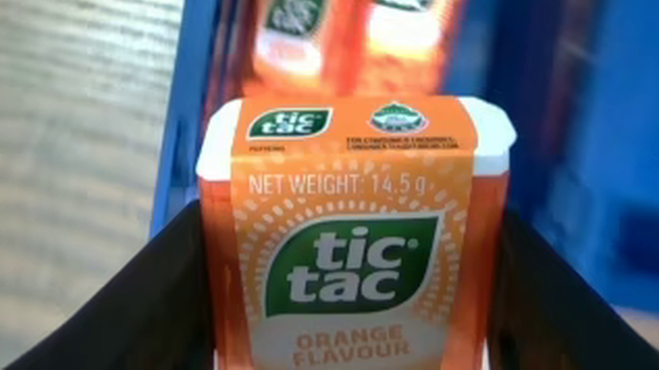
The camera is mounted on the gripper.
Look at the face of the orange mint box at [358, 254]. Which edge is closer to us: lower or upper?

Upper.

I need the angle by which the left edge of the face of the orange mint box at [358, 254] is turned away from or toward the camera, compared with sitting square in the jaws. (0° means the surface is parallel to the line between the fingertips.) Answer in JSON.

{"direction": "toward", "degrees": 7}

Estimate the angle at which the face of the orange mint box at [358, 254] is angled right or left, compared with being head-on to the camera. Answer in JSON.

{"direction": "right", "degrees": 6}

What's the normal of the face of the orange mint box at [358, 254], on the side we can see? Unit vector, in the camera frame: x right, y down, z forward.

(0.04, 0.55, -0.83)

